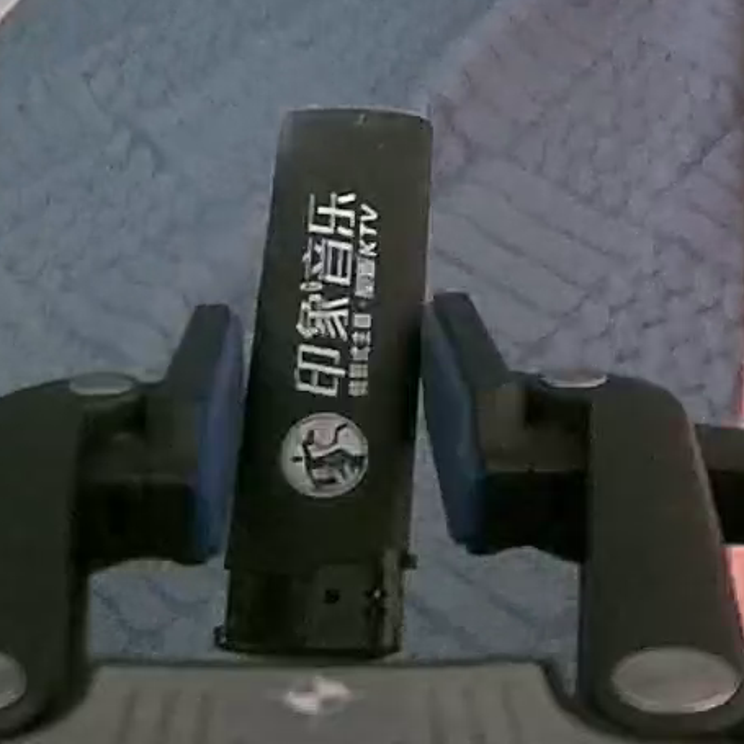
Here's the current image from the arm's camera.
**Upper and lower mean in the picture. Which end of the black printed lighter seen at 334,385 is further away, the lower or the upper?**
the upper end

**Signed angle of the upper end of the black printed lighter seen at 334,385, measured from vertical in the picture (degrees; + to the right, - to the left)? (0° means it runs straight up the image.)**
6

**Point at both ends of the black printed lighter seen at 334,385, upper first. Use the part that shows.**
361,106 and 306,662

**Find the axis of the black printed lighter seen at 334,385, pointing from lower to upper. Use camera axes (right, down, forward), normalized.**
(0.07, -0.90, 0.43)

